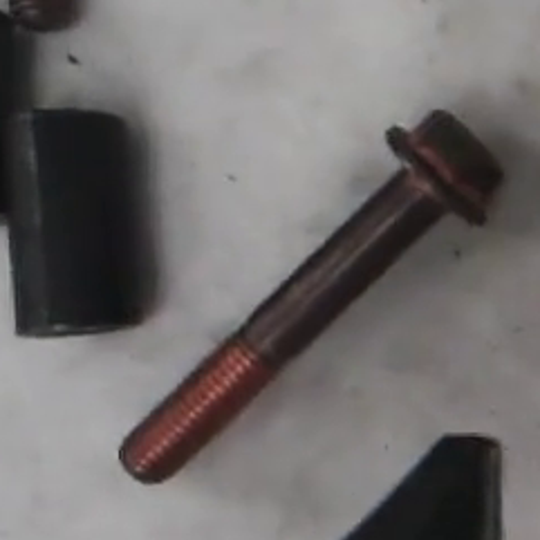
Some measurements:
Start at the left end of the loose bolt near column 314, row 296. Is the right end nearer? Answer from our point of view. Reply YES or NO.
YES
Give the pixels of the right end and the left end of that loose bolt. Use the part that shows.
column 476, row 137 and column 131, row 474
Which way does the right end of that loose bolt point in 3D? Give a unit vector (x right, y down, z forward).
x=0.68, y=-0.70, z=-0.20
